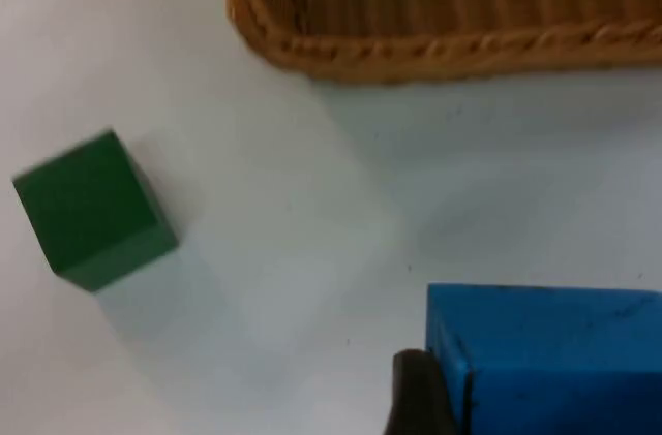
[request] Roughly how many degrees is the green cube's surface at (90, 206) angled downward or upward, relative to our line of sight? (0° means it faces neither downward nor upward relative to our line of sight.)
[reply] 15 degrees up
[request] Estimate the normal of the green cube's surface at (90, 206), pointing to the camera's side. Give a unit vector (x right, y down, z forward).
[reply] [0.04, -0.23, -0.97]
